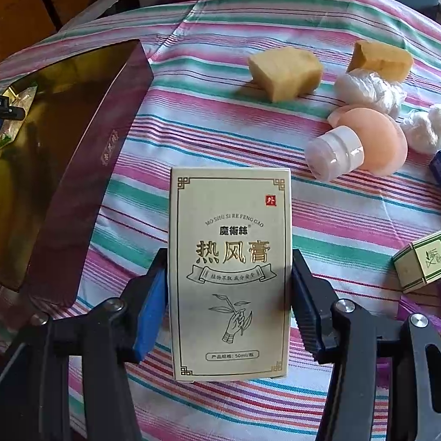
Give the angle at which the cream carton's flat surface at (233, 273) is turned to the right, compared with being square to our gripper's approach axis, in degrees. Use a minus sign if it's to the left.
1
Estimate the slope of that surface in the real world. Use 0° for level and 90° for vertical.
17 degrees
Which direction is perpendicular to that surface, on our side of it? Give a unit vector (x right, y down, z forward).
x=-0.01, y=-0.13, z=-0.99
